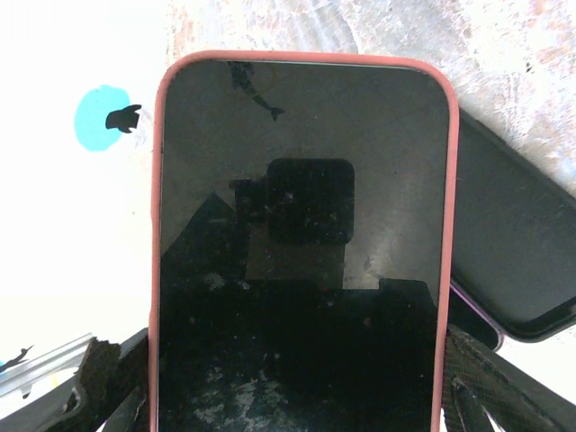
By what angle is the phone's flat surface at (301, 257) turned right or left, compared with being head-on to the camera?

3 degrees right

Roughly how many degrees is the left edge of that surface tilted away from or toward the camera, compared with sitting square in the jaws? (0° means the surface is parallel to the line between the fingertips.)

2 degrees toward the camera

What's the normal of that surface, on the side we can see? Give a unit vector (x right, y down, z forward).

(0.01, 0.04, -1.00)

